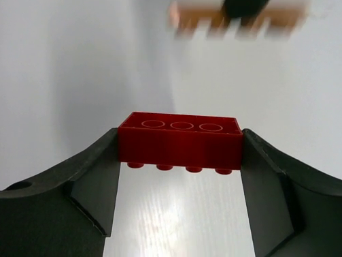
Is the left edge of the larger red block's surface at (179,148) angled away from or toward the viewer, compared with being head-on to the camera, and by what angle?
5° away
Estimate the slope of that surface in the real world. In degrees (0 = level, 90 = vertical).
27°
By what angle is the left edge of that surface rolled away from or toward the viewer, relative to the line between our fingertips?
4° away
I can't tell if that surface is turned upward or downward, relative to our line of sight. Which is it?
down
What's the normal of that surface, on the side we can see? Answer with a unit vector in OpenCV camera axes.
x=-0.11, y=0.32, z=-0.94
